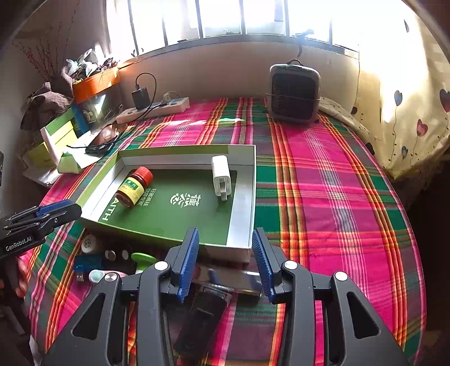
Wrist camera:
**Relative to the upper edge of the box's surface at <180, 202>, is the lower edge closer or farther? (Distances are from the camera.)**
Closer.

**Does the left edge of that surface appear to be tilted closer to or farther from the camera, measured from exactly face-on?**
Farther.

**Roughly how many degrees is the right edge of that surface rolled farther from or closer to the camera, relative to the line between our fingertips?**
5° closer.

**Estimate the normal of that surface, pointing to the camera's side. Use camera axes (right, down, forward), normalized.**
x=-0.08, y=-0.71, z=-0.70

